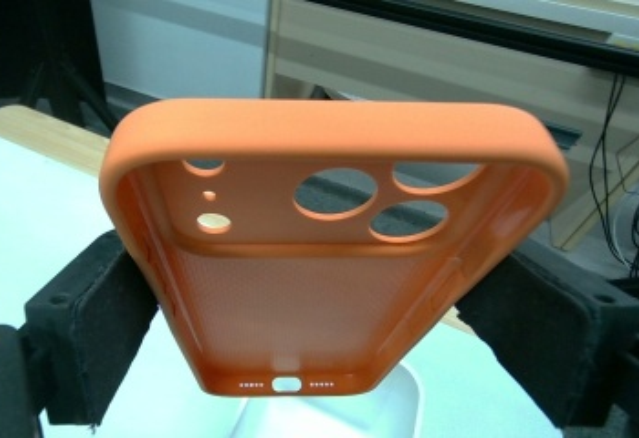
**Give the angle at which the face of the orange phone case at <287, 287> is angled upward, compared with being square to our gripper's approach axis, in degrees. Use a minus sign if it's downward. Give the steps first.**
Normal (right, down, forward): (0.07, 0.77, -0.64)
Fingers: (-0.12, -0.31, 0.94)
Result: -32

